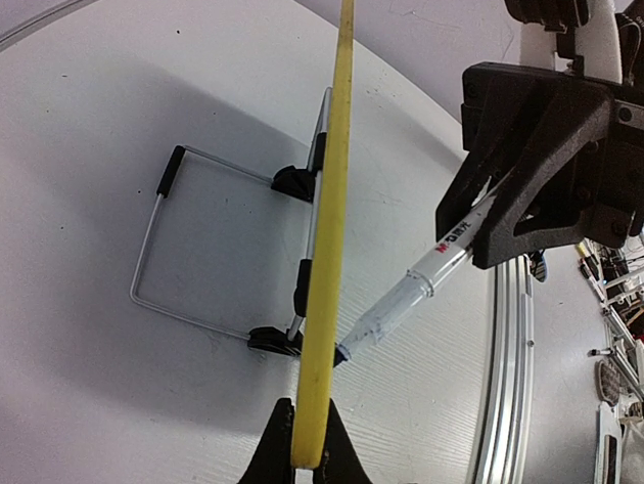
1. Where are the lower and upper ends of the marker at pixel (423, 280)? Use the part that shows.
(335, 364) and (503, 188)
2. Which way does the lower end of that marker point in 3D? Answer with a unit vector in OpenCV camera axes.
(-0.74, 0.60, -0.31)
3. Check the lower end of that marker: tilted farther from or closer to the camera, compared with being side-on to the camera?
closer
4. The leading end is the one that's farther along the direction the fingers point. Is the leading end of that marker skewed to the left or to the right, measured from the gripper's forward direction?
right
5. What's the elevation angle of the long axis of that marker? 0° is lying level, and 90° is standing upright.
22 degrees
